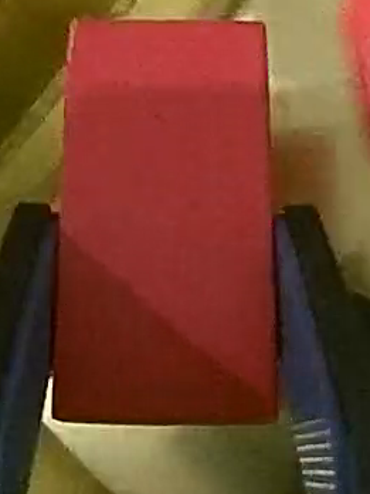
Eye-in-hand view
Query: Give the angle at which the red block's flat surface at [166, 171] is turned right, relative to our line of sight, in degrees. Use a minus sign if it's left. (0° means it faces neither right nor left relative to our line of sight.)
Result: 2
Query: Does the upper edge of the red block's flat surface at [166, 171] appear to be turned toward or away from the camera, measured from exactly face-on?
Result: Away.
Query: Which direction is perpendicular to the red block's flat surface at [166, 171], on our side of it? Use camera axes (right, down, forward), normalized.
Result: x=0.05, y=-0.29, z=-0.95
